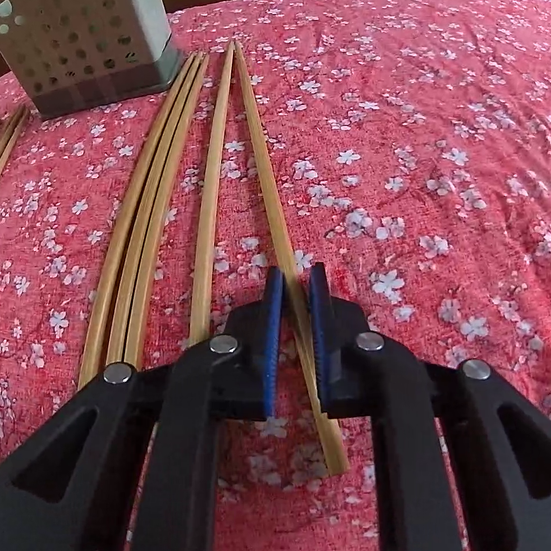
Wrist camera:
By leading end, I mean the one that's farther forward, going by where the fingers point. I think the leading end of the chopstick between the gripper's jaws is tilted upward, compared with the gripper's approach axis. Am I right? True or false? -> True
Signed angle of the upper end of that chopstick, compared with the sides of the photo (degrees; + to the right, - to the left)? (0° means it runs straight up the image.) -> -13
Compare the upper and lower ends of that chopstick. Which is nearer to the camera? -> The lower end
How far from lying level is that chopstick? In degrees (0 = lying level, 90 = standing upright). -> 1 degree
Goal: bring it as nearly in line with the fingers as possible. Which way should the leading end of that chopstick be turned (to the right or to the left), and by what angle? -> Turn it to the right by 15 degrees
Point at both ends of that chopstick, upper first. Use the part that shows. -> (239, 42) and (338, 474)
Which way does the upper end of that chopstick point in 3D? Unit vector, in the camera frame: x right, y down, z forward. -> (-0.18, -0.89, 0.41)
